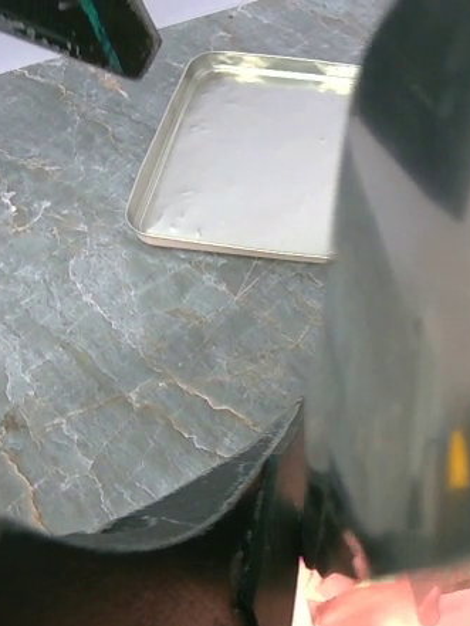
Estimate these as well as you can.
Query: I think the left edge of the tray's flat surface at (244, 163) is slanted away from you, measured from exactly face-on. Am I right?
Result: yes
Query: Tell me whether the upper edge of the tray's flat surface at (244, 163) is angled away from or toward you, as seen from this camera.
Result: away
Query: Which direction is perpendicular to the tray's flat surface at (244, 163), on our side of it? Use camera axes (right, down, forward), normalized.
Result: x=-0.18, y=-0.54, z=-0.82
